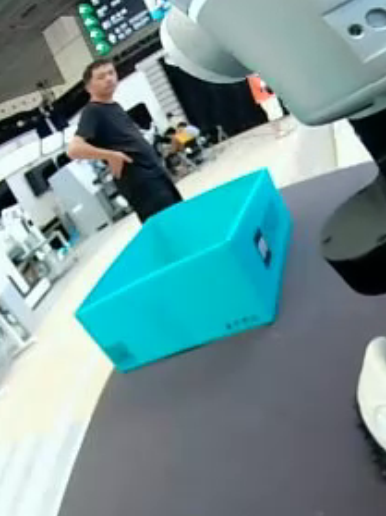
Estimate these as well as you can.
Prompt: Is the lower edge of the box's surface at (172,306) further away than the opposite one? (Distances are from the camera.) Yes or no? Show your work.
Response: Normal (right, down, forward): x=-0.23, y=0.49, z=-0.84
Result: Yes

